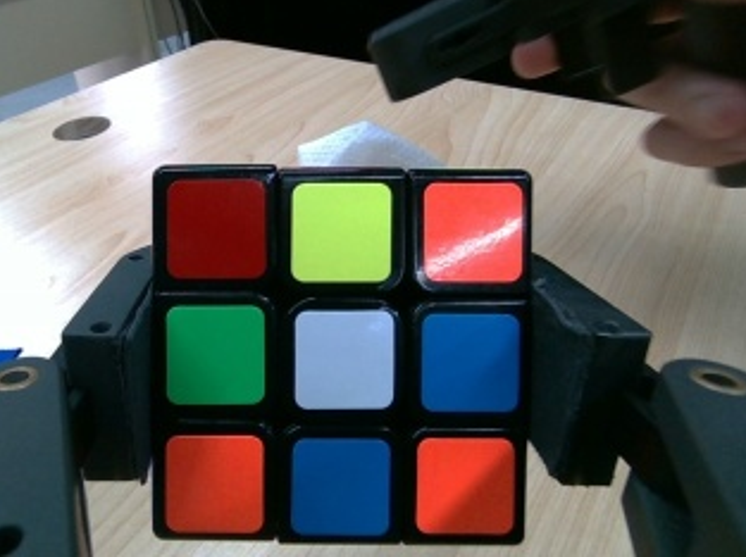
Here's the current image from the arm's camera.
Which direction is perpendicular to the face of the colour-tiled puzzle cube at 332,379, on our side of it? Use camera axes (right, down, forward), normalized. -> [0.16, 0.04, -0.99]
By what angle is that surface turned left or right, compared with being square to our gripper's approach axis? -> 2 degrees left
